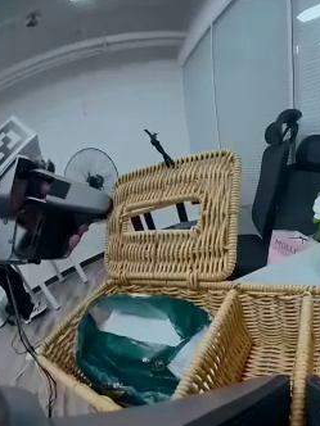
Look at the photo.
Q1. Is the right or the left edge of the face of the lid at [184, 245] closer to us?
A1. Right.

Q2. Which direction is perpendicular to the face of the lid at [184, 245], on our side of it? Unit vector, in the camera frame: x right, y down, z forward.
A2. (-0.64, -0.21, -0.74)

